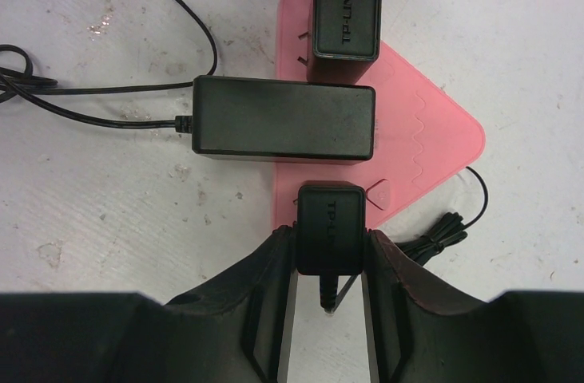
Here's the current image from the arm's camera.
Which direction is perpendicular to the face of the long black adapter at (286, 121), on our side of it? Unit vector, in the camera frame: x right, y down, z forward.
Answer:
[-0.04, 0.02, -1.00]
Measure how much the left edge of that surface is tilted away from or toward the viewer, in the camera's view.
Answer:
3 degrees away from the viewer
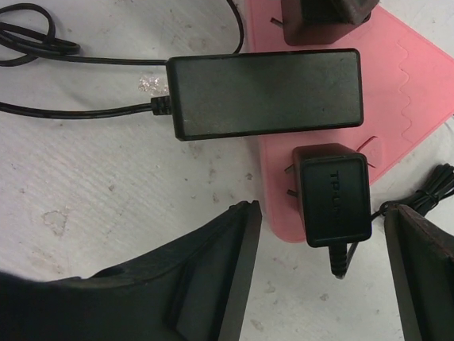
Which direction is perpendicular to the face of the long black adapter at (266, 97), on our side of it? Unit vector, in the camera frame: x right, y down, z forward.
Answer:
[-0.11, 0.15, -0.98]
